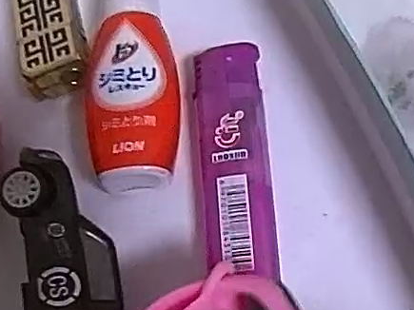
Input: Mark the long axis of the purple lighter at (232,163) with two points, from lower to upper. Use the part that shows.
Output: (242,283) and (221,44)
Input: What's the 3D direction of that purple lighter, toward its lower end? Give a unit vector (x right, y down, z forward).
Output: x=0.07, y=0.93, z=-0.36
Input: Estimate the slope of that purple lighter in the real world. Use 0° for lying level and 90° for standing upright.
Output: 0 degrees
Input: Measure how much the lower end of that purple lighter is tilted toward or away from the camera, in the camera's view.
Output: toward by 21 degrees
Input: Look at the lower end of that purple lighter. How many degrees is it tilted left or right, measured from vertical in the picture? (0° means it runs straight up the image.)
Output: right by 5 degrees
